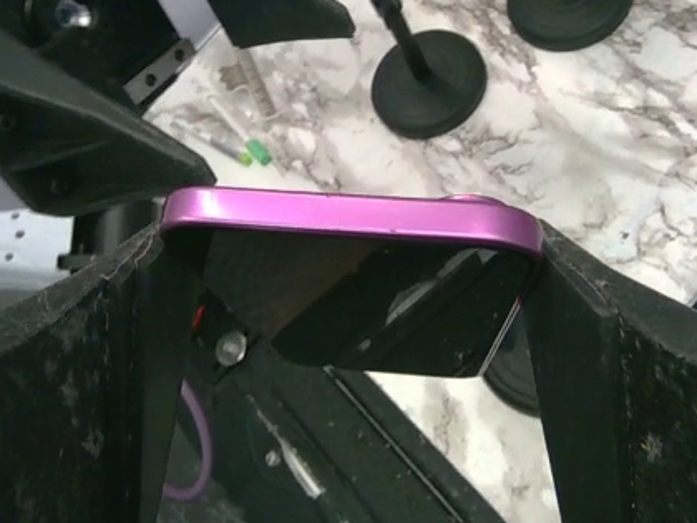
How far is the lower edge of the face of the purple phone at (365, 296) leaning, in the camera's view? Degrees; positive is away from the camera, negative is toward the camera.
68

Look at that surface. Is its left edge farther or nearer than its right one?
farther

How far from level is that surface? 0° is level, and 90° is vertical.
82 degrees

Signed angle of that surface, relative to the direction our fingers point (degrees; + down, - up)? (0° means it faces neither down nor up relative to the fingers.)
5

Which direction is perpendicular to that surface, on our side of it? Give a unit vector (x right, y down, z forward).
(-0.08, 0.90, -0.42)

